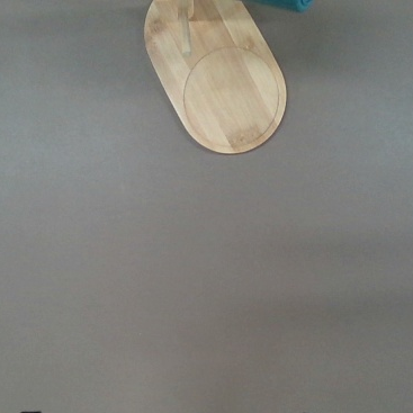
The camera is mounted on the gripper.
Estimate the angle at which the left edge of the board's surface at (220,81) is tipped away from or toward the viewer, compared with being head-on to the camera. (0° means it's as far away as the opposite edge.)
Toward the viewer by 1 degree.

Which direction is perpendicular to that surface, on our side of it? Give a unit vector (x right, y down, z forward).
(-0.01, 0.06, -1.00)

